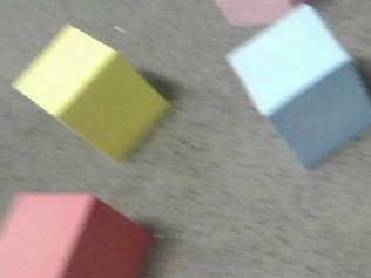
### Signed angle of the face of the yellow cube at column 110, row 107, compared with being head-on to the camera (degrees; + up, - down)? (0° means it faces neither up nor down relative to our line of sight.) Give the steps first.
Normal (right, down, forward): [0.55, 0.38, -0.74]
Result: -23

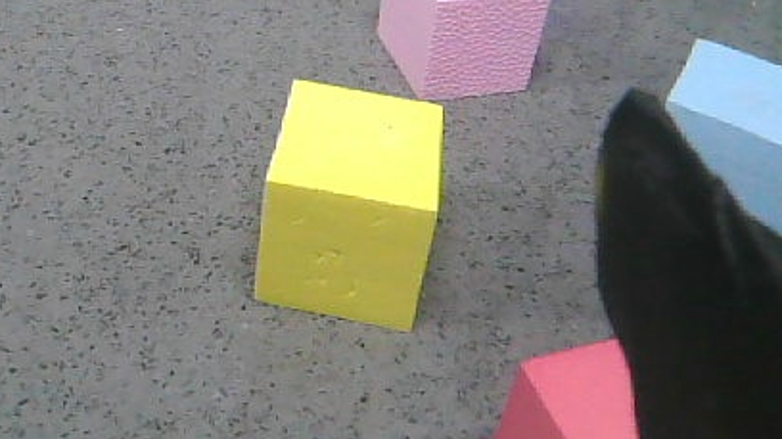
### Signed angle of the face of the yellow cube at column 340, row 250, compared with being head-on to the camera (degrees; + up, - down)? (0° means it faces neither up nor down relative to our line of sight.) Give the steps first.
Normal (right, down, forward): [-0.09, 0.70, -0.71]
Result: -46

